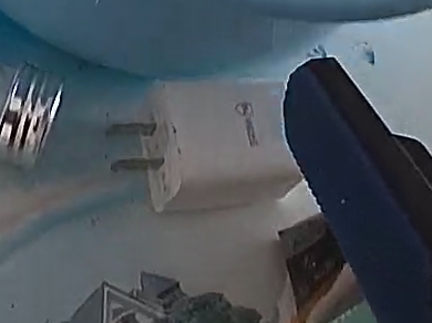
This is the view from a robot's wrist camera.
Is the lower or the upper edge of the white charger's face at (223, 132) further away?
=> The upper edge.
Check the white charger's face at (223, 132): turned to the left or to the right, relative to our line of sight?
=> To the right.
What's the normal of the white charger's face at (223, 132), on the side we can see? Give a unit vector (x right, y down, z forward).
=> (0.38, -0.42, -0.83)
